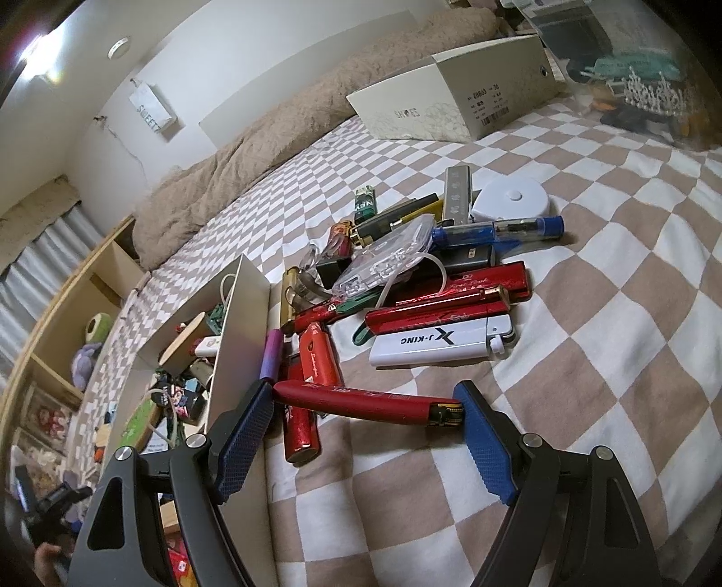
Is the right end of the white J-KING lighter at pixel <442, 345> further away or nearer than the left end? nearer
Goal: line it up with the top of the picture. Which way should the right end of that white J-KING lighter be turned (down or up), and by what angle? turn it down by 9°
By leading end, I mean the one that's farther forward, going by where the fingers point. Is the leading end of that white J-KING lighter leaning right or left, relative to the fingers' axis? left
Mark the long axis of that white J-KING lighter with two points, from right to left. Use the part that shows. <514, 332> and <368, 355>
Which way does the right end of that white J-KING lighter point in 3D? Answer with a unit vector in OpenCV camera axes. x=0.79, y=-0.22, z=-0.57
